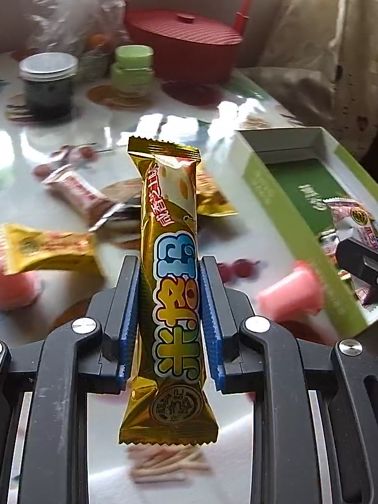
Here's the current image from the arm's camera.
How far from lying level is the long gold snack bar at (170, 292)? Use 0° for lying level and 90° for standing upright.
12°
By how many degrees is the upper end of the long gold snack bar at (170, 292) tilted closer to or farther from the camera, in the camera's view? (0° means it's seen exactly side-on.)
farther by 17°
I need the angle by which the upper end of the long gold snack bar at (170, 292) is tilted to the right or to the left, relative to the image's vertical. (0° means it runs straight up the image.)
0°
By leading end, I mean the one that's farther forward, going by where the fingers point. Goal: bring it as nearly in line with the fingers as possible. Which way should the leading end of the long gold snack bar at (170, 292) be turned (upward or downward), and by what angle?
turn it down by 42°
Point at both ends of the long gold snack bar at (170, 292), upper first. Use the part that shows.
(170, 136) and (169, 445)
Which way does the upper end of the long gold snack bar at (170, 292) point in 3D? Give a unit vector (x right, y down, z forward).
x=-0.03, y=-0.93, z=0.36
